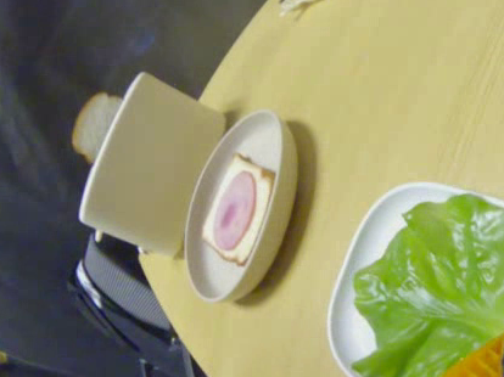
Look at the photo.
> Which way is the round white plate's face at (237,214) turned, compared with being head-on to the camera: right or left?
Left.
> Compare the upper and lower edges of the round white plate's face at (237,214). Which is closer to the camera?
Lower.
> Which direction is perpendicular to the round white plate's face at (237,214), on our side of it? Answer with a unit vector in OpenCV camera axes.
(-0.85, -0.30, -0.43)
